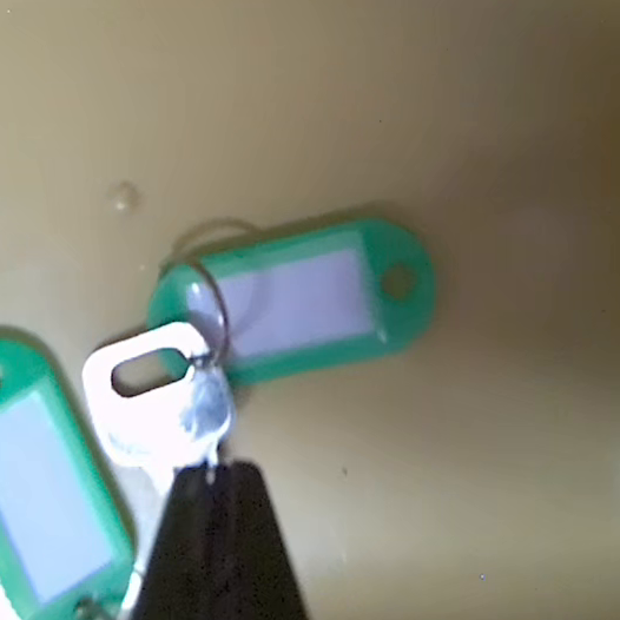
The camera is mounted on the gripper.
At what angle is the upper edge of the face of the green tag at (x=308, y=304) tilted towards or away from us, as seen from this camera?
16 deg towards.
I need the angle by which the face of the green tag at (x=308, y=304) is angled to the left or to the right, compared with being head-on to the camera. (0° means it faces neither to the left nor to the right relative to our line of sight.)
6 deg right.
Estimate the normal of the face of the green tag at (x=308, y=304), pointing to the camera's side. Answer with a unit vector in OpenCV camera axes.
[0.10, 0.28, -0.95]
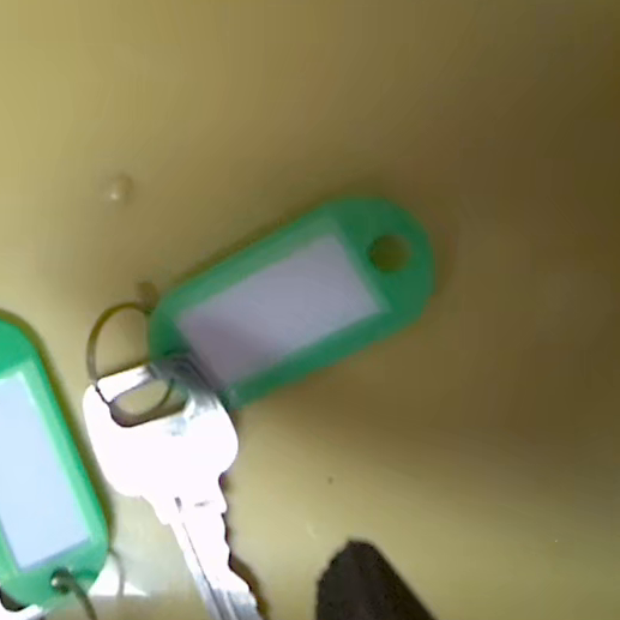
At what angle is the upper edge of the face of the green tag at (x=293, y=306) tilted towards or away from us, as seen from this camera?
14 deg towards.
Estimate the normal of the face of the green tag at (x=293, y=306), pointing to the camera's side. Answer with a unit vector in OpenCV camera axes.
[0.06, 0.25, -0.97]
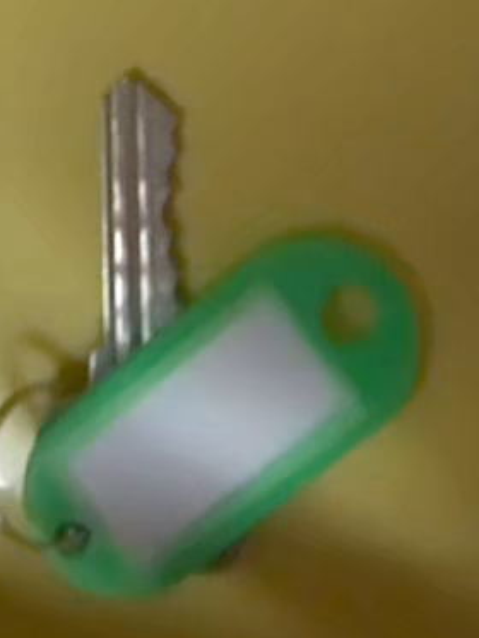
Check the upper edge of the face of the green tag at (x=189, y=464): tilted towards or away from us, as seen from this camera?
Towards.
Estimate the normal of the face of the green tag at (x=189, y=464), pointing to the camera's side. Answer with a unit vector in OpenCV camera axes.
[-0.05, 0.30, -0.95]
